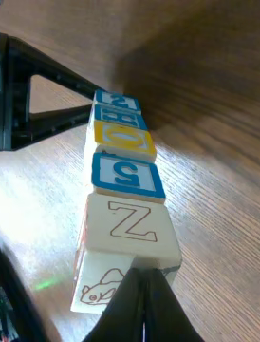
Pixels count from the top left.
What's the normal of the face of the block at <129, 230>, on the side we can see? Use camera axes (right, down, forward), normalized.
x=0.20, y=-0.85, z=-0.49
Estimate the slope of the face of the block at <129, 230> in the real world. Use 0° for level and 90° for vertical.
85°
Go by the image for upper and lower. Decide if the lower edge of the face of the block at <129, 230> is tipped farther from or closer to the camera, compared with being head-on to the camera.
closer to the camera
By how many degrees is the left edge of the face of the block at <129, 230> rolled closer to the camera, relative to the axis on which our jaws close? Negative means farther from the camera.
12
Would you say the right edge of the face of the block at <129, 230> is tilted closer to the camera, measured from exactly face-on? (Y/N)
N
